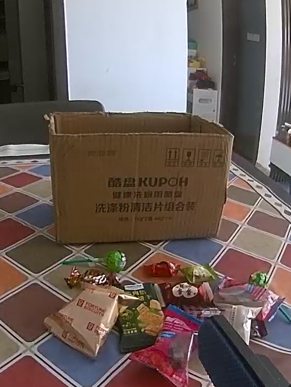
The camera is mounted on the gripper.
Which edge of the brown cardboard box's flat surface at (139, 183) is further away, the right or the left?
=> The right edge
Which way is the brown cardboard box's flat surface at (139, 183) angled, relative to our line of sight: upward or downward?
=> Downward
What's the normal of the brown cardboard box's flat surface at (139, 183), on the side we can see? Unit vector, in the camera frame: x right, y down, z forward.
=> (0.21, 0.42, -0.88)
